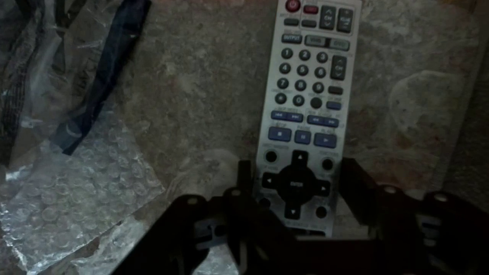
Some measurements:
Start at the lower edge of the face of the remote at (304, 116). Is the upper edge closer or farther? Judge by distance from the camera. Farther.
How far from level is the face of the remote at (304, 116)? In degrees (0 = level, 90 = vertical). 4 degrees.
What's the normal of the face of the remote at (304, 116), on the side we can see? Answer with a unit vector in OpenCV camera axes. x=-0.06, y=-0.09, z=-0.99
